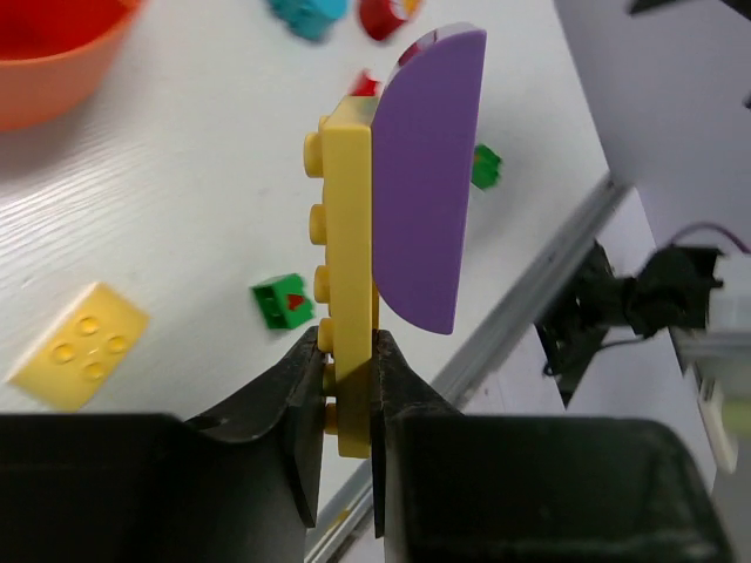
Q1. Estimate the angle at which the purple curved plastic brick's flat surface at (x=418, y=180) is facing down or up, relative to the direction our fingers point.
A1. up by 21 degrees

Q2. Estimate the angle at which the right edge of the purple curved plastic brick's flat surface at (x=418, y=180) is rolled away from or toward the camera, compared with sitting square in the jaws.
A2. toward by 2 degrees

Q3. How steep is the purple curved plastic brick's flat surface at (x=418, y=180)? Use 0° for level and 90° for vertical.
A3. 53 degrees

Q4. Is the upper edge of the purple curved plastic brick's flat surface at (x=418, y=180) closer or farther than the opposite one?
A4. closer

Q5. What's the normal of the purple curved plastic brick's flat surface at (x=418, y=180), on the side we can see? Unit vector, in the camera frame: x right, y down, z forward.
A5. [-0.03, 0.48, -0.88]

